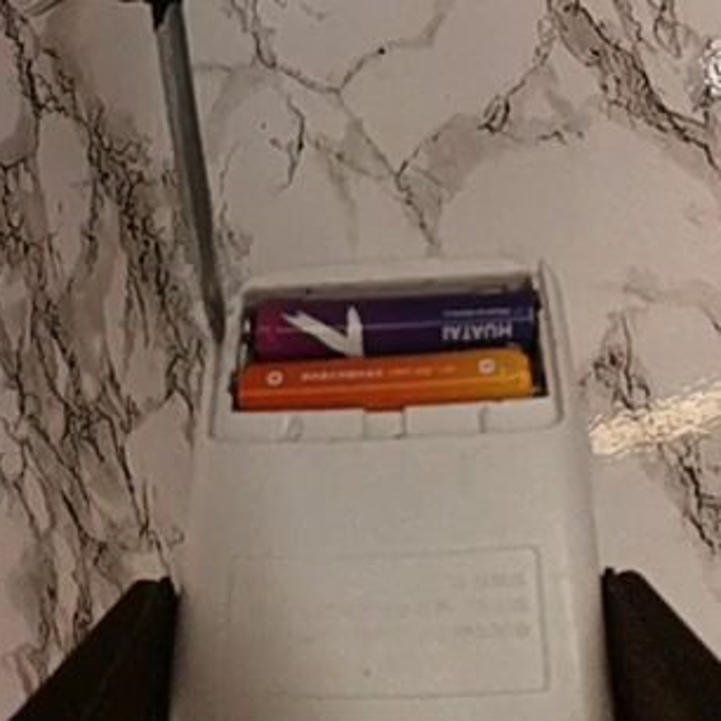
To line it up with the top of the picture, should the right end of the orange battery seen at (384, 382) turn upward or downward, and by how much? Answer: turn it 3 degrees downward
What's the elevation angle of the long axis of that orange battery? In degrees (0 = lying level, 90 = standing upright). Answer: 11 degrees
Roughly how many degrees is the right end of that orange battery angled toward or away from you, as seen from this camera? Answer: 4 degrees toward me
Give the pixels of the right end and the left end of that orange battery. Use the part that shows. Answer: (532, 371) and (236, 388)
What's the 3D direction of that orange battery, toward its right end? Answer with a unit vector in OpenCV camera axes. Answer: x=0.99, y=-0.06, z=-0.10
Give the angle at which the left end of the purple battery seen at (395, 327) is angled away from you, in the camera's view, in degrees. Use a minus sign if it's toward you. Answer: 3
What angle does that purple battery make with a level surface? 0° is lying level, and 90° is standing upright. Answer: 11 degrees
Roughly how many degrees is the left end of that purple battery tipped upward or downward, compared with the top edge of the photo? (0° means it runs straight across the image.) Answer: 4 degrees downward
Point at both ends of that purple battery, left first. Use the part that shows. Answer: (254, 336) and (537, 315)
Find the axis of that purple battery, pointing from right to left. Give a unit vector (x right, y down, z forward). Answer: x=-0.99, y=0.07, z=0.09
